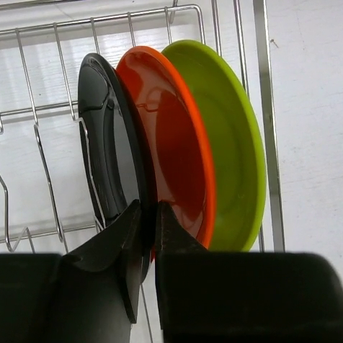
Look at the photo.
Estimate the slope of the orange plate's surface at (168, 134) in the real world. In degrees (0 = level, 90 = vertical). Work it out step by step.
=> Normal (right, down, forward): (-0.71, 0.21, -0.67)
Up: (0.13, 0.18, -0.98)
Result: 53°.
